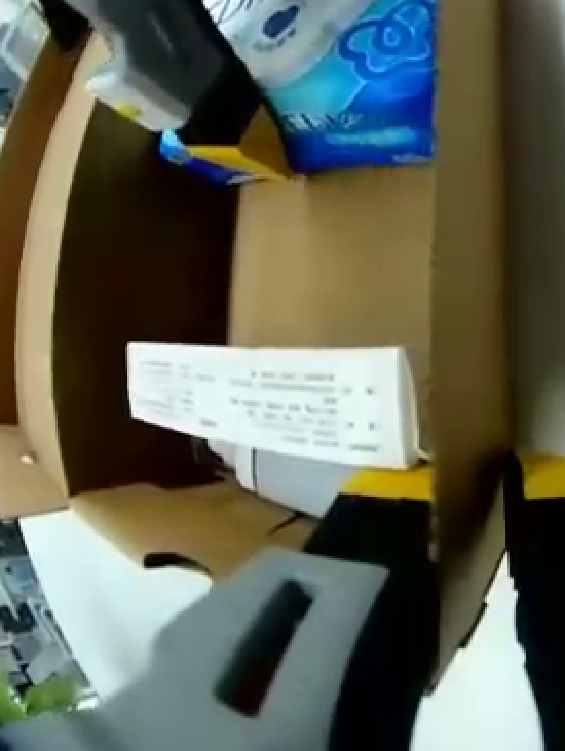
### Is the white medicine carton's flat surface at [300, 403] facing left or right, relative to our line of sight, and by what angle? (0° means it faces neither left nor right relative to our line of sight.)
37° left

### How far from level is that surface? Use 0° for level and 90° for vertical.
2°

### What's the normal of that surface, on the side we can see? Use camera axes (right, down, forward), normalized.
[-0.63, 0.03, -0.78]

